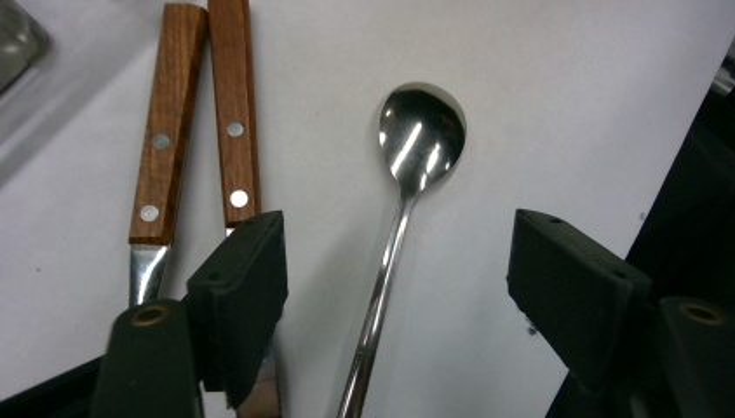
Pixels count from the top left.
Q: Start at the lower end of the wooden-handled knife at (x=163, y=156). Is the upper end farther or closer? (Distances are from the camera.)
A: Farther.
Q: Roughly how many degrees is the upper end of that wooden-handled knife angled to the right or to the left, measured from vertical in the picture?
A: 9 degrees to the right.
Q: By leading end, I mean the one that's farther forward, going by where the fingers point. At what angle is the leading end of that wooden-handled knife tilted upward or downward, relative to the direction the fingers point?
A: 60 degrees upward.
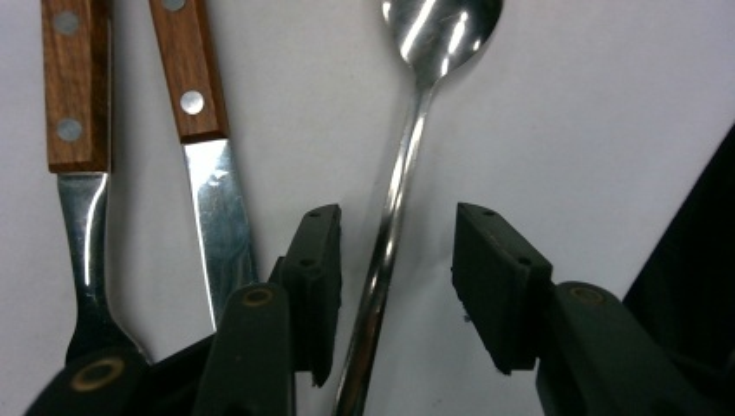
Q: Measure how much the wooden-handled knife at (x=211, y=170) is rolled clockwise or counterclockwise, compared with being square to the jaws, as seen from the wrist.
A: 9 degrees counterclockwise.
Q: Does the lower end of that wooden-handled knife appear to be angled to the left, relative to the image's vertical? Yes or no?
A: No.
